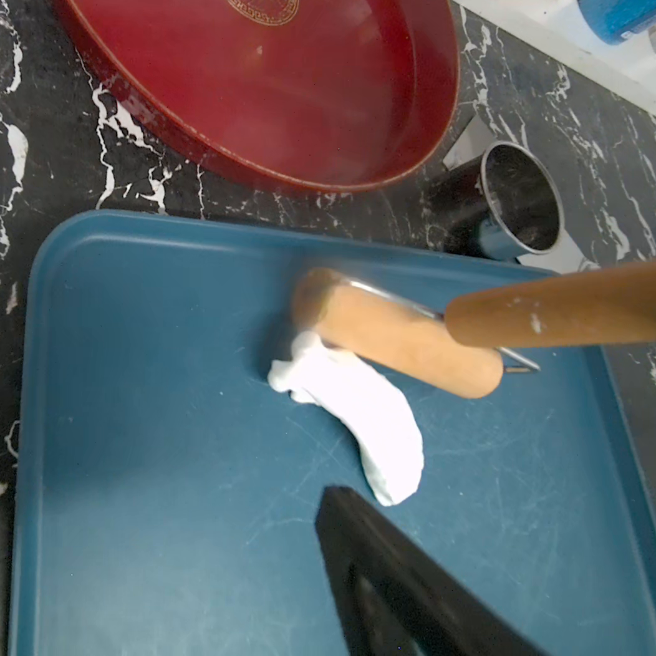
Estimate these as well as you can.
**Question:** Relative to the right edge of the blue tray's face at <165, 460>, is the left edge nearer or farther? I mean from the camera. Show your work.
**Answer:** Normal (right, down, forward): [0.69, -0.17, -0.71]
Result: Nearer.

